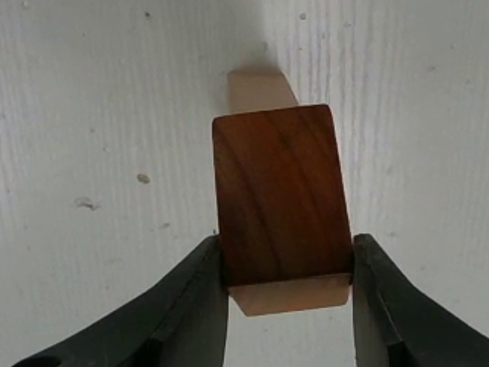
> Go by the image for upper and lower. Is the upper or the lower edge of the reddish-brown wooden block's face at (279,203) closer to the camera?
lower
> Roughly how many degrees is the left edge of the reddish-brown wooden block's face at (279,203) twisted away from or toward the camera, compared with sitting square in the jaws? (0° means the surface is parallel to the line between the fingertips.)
toward by 3 deg
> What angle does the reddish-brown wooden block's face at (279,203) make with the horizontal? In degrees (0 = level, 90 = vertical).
38 deg
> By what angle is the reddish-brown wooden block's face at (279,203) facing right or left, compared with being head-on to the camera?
left by 1 deg
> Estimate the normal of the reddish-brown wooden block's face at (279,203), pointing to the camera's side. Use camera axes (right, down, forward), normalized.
[-0.07, -0.25, -0.96]
